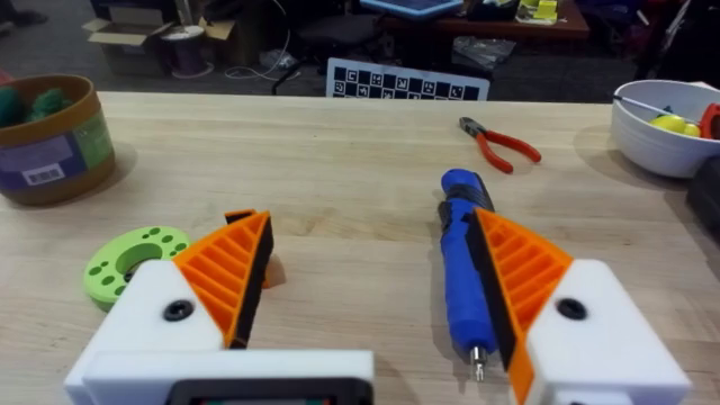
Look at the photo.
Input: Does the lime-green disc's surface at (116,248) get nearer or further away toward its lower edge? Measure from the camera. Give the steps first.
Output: Normal (right, down, forward): [-0.01, -0.77, -0.64]
Result: nearer
